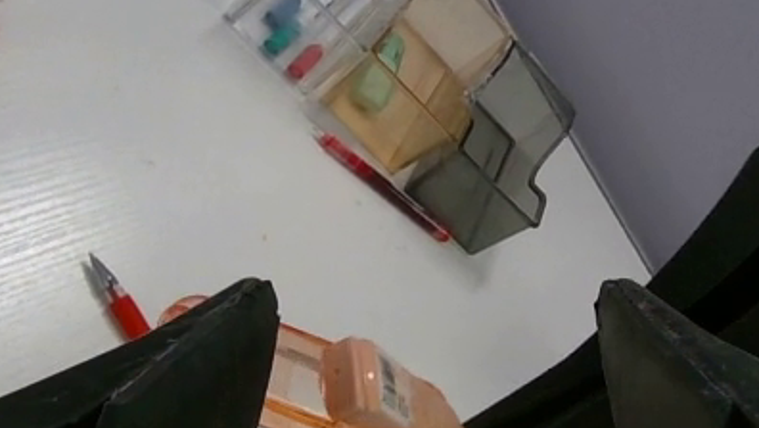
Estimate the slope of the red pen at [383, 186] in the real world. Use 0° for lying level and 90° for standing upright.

1 deg.

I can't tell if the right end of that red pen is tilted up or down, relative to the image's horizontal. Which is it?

Down.

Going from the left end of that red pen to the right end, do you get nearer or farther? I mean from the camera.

Farther.

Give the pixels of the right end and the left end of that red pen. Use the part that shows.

[448, 239] and [317, 132]

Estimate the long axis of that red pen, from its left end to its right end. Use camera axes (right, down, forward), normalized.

(0.73, 0.58, 0.36)

